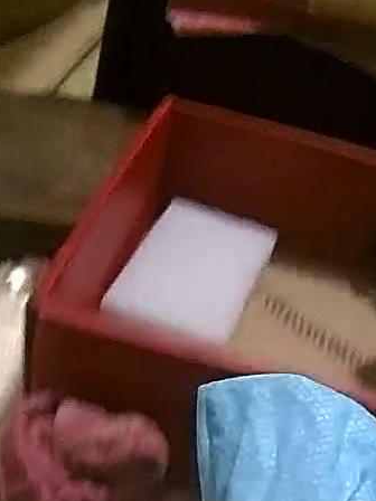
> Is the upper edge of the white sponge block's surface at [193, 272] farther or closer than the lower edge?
Farther.
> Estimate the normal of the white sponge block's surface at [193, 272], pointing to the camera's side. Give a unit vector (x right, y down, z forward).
x=0.19, y=-0.79, z=-0.58
